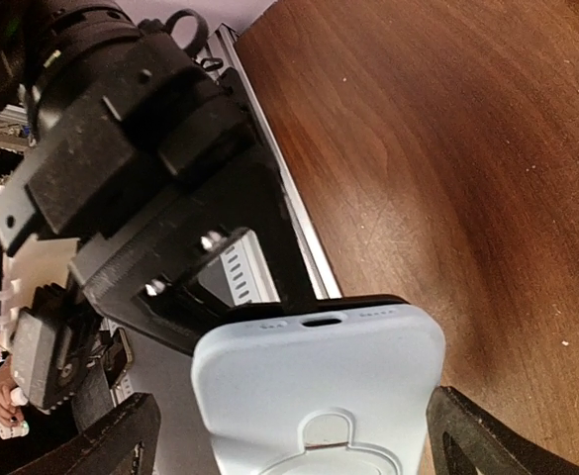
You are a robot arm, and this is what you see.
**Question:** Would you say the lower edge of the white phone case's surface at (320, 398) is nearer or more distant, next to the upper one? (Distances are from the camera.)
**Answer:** More distant.

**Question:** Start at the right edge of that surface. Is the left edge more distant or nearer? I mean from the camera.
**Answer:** Nearer.

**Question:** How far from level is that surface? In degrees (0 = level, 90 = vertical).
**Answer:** 45°.

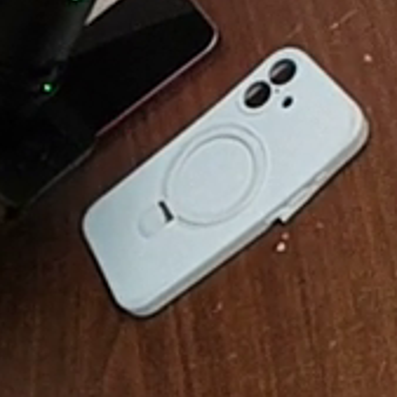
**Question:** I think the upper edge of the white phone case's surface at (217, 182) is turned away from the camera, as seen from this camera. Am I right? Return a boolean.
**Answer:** True

